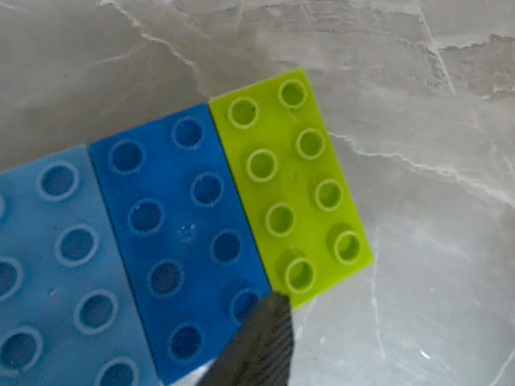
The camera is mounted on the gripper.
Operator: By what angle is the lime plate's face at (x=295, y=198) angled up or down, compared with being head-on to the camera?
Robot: up by 4 degrees
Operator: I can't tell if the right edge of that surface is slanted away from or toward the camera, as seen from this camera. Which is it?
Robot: away
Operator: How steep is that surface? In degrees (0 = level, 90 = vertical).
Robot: 2 degrees
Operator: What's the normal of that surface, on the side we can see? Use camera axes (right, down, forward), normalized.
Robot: (0.13, -0.08, -0.99)
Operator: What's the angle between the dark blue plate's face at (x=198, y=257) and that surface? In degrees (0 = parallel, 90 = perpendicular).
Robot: 3 degrees
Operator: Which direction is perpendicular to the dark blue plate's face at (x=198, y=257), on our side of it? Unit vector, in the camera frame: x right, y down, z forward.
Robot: (0.17, -0.10, -0.98)
